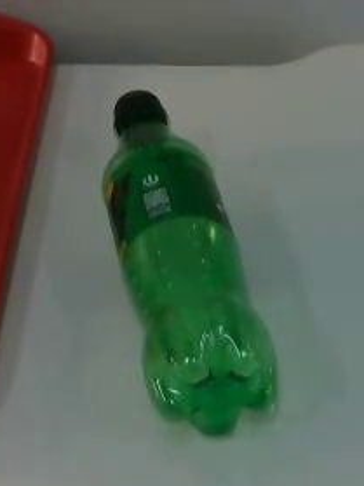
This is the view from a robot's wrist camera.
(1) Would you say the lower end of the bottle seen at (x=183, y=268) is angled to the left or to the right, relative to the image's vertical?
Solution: Right.
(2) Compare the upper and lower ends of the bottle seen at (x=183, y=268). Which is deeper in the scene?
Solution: Upper.
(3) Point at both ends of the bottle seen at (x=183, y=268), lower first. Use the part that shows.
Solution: (x=232, y=431) and (x=130, y=92)
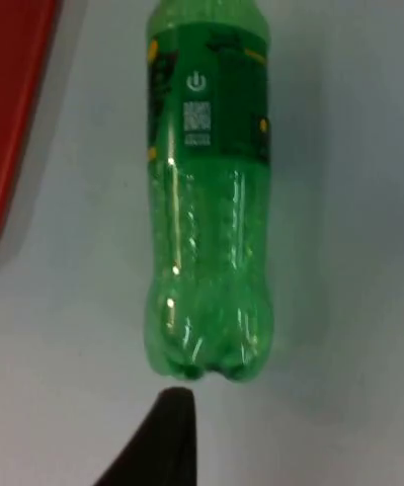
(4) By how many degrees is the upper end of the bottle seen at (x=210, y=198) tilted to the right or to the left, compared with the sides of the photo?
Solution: 1 deg right.
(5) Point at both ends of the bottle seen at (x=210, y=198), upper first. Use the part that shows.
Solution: (x=213, y=0) and (x=207, y=381)
